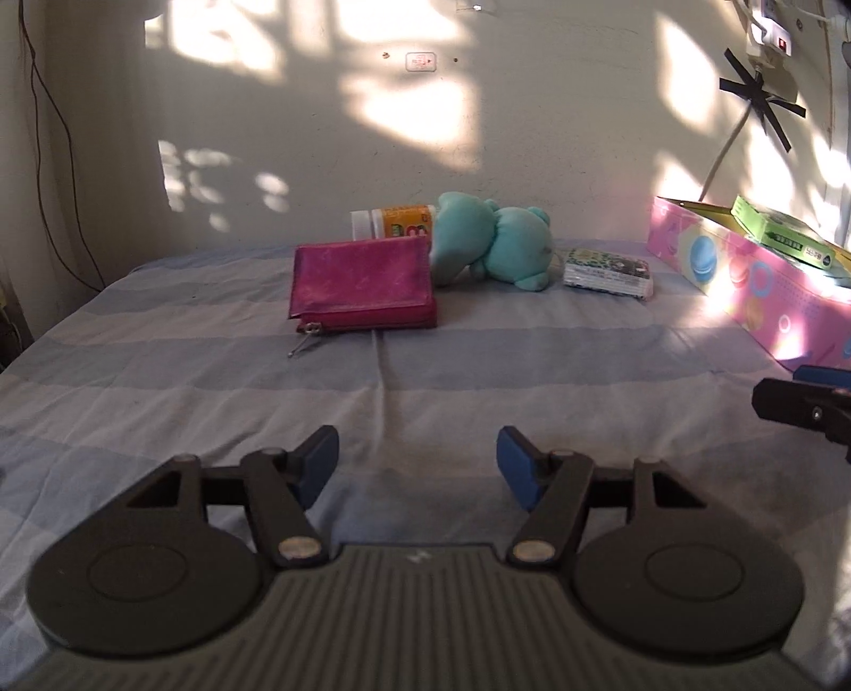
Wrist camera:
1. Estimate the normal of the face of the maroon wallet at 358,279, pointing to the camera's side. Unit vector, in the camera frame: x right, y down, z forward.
(-0.02, -0.36, -0.93)
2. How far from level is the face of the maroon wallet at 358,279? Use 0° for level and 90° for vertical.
37 degrees
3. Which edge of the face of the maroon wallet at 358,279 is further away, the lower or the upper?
The upper edge
